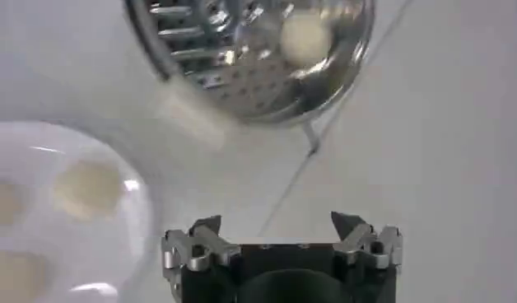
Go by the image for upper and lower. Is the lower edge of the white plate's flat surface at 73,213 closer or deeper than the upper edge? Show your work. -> Normal (right, down, forward): (0.47, 0.21, -0.86)
Result: deeper
